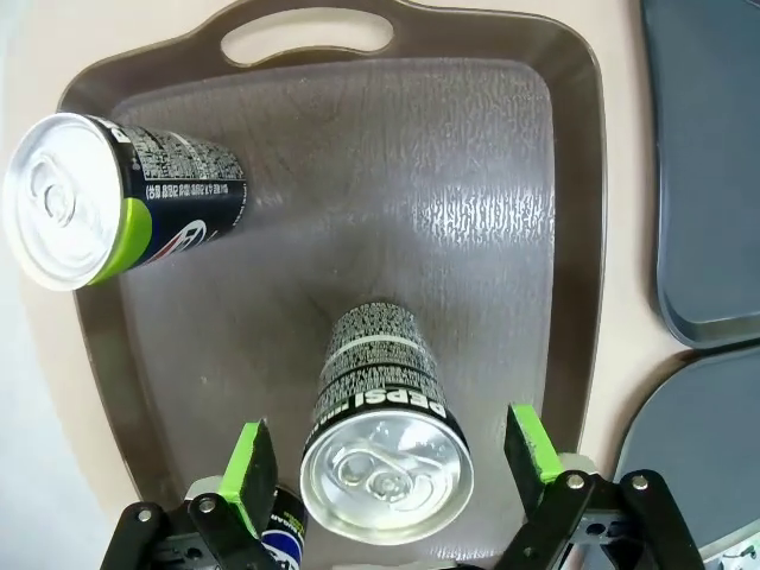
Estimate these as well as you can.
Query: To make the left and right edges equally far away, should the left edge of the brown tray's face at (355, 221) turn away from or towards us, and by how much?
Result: Turn it 3° towards us.
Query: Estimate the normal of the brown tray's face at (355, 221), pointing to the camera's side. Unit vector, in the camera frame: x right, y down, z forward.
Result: [0.01, 0.25, -0.97]
